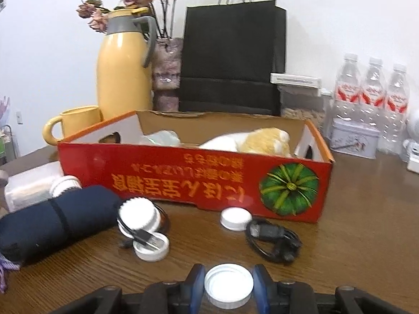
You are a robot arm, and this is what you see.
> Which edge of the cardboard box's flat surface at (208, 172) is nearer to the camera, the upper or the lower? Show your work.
Normal (right, down, forward): [-0.24, 0.35, -0.91]
Result: the upper edge
